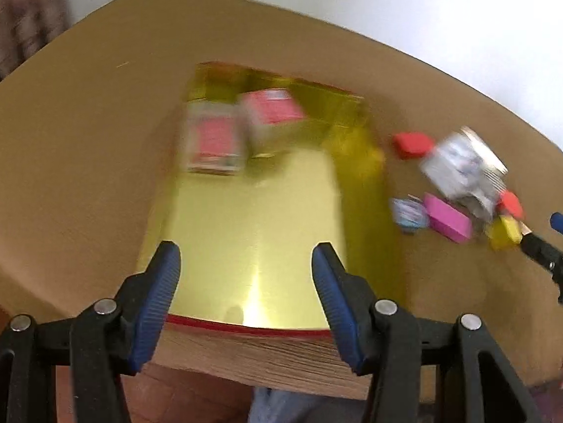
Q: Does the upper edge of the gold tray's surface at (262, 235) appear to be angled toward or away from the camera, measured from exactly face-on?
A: away from the camera
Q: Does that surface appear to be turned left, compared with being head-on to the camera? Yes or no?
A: no
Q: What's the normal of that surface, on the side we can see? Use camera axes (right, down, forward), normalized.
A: (0.24, -0.48, -0.84)
